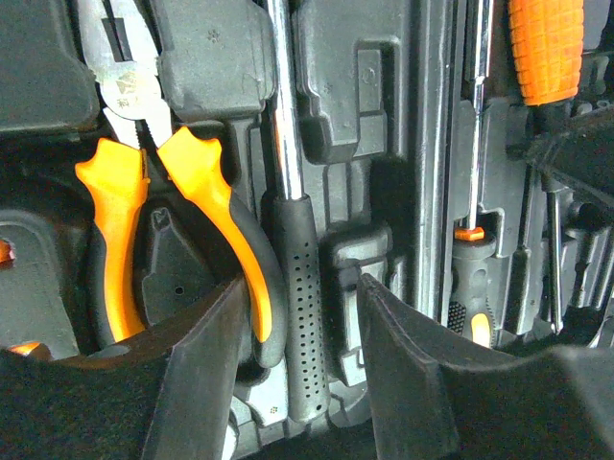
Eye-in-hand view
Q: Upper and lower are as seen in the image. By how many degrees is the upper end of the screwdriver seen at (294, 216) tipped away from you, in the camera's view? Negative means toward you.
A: -23
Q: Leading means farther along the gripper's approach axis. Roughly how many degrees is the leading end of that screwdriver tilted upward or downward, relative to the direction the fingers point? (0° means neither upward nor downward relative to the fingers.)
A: 60° upward
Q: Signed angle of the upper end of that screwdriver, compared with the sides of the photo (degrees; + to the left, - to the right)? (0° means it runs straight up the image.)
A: 5
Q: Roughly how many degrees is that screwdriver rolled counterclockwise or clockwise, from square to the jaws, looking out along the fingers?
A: 5° counterclockwise
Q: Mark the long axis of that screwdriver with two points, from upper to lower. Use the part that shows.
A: (275, 0) and (312, 421)
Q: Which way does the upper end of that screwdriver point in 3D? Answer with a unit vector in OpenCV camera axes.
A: (-0.07, -0.94, -0.33)
